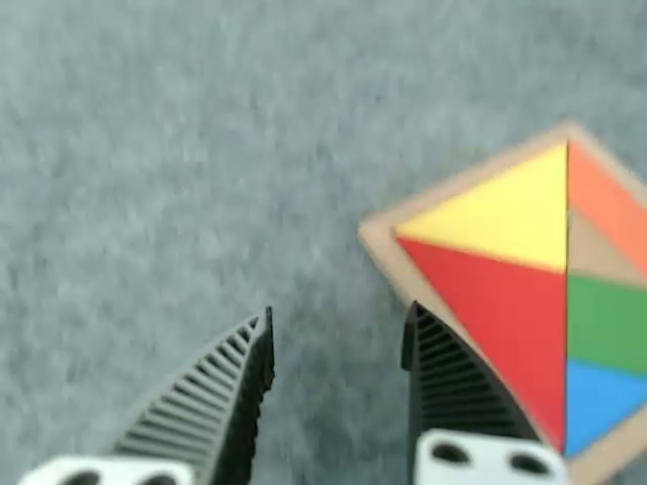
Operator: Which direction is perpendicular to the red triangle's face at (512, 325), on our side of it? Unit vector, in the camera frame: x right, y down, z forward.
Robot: x=0.02, y=-0.38, z=-0.92
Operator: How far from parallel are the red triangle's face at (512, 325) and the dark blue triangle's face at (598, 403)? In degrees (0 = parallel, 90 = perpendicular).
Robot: 1 deg.
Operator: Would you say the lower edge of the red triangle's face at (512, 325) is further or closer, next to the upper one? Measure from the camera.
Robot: Closer.
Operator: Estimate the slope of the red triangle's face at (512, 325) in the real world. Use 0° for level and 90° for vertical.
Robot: 2 deg.
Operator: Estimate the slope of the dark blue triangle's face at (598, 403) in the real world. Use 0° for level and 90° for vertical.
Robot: 1 deg.
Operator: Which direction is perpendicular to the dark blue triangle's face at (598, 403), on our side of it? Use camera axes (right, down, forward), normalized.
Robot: x=0.05, y=-0.38, z=-0.92
